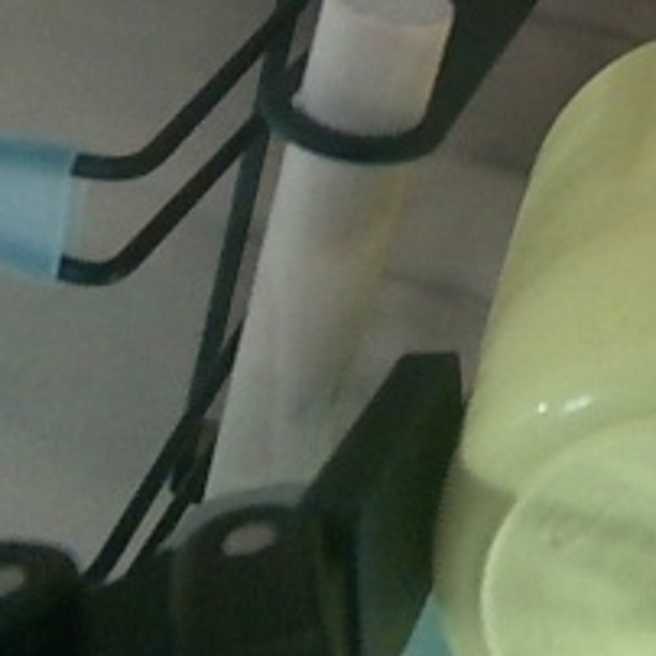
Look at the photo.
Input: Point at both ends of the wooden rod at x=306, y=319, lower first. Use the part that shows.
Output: x=262, y=501 and x=348, y=151
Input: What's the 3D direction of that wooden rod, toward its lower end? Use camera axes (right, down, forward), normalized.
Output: (-0.15, 0.74, 0.66)
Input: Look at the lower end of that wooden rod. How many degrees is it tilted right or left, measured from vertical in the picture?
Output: Left by 14 degrees.
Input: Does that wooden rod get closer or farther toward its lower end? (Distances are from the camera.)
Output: Farther.
